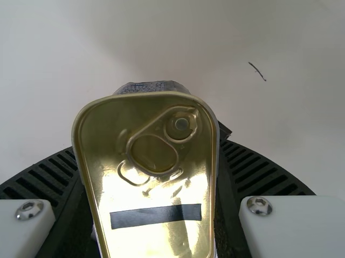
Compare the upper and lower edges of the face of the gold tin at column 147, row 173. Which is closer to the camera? Upper.
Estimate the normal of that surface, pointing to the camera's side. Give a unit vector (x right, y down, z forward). [0.06, 0.23, -0.97]
